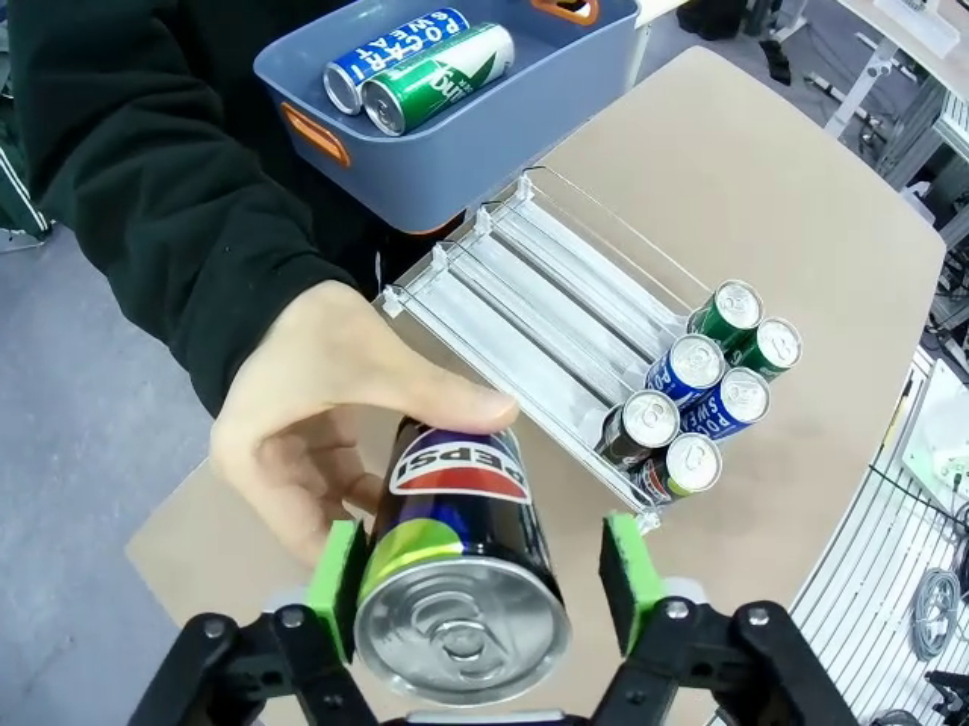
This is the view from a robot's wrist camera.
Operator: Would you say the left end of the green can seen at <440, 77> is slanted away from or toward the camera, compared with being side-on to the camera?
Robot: Toward the camera
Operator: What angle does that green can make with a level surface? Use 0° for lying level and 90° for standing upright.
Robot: 1 deg
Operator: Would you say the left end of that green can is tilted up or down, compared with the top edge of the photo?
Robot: Down
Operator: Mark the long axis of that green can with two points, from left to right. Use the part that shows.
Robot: <370, 119> and <512, 38>
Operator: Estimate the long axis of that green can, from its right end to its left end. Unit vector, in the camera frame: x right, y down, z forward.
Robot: x=-0.70, y=0.65, z=-0.30
